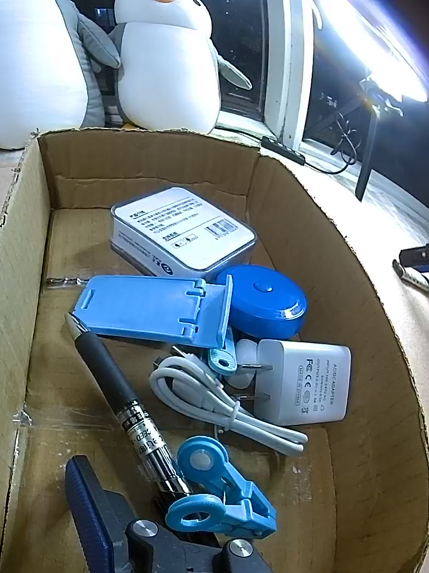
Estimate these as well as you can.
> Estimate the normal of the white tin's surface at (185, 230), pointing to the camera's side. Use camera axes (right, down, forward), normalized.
[0.29, -0.71, -0.65]
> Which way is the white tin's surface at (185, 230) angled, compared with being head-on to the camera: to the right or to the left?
to the right
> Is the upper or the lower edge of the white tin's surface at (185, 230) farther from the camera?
the upper edge
